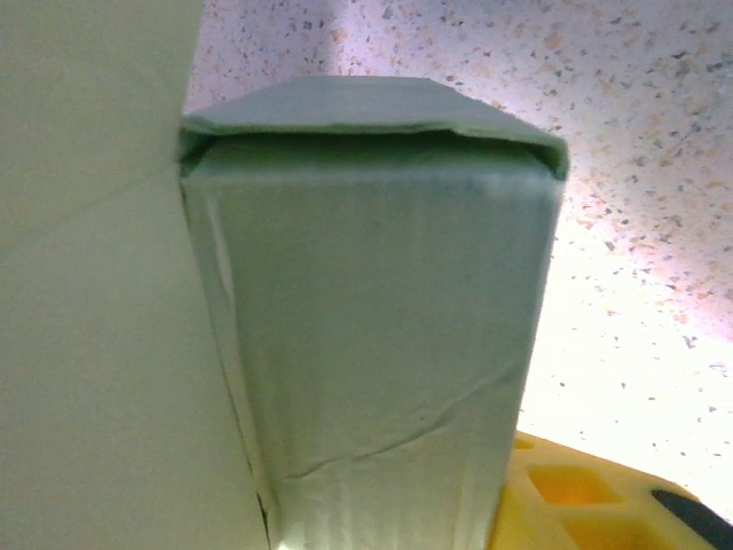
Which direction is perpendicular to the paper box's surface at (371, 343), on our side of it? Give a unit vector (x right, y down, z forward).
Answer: (0.01, 0.44, -0.90)
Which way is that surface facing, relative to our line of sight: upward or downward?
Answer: downward
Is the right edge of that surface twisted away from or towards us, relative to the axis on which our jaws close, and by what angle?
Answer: away from us by 1°
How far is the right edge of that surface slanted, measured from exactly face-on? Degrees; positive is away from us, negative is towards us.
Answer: 2
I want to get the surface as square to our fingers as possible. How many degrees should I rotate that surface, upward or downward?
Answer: 0°
